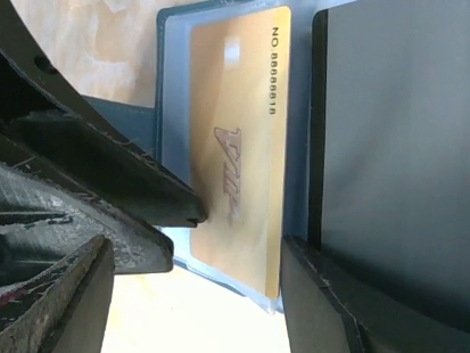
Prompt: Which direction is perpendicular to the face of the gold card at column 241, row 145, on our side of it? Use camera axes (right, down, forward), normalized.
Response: [-0.79, 0.09, -0.61]

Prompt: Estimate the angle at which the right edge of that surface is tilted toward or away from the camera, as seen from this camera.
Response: Toward the camera by 52 degrees

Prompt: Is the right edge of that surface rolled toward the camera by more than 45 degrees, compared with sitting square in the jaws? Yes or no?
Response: Yes

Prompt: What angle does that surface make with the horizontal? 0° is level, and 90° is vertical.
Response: 6 degrees

